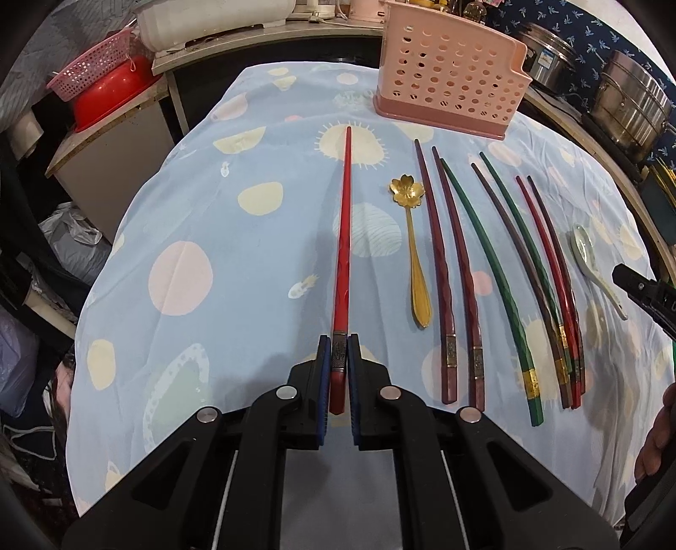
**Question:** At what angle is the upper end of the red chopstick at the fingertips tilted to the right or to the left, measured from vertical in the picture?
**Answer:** Right by 2 deg.

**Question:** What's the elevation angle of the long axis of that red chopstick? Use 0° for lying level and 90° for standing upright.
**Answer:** 5 deg.

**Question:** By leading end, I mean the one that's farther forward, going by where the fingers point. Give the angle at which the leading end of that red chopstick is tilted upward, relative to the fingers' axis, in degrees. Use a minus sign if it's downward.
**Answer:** 41

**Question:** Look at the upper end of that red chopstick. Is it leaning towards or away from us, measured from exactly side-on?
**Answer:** Away.

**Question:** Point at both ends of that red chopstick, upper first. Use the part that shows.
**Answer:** (x=348, y=126) and (x=336, y=414)

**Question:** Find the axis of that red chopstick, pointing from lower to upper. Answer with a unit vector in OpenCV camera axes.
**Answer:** x=0.05, y=-0.83, z=0.55

